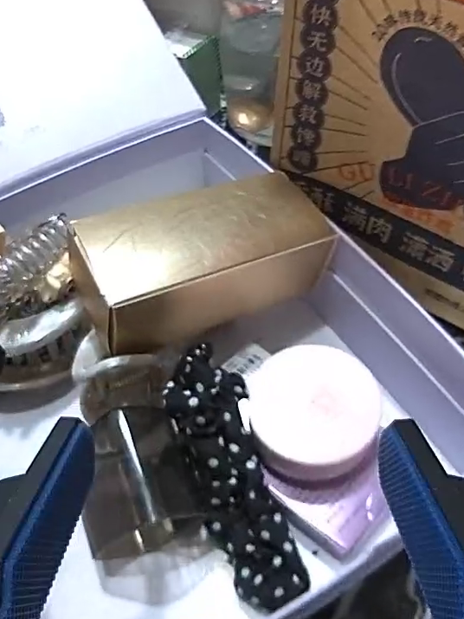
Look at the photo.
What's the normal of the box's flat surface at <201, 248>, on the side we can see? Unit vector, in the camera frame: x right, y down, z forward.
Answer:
[0.20, -0.57, -0.80]
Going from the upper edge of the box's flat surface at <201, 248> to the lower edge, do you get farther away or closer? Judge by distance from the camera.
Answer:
Closer
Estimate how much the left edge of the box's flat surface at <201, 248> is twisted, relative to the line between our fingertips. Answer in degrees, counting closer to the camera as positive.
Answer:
12
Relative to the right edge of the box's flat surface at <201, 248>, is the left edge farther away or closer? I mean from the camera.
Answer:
Closer
